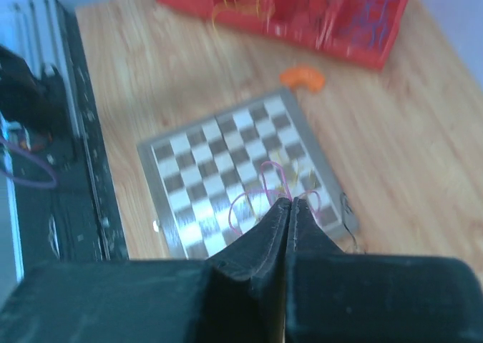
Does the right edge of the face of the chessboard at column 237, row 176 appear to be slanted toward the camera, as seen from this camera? Yes
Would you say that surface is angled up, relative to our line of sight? Yes
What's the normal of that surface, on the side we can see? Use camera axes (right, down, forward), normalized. (-0.18, -0.31, -0.93)
